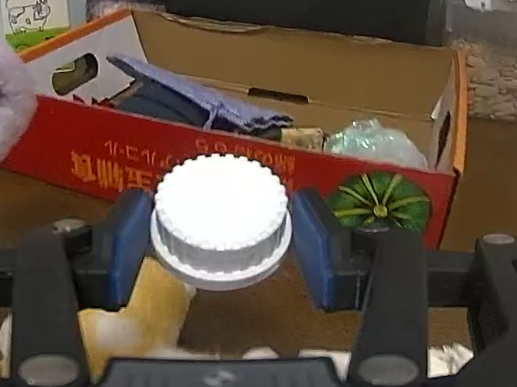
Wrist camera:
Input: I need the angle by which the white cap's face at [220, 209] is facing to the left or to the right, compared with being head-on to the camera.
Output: 3 degrees to the right
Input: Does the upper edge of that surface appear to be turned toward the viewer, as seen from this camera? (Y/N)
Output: N
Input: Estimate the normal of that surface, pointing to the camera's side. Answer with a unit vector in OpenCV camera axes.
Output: x=0.07, y=-0.72, z=-0.69
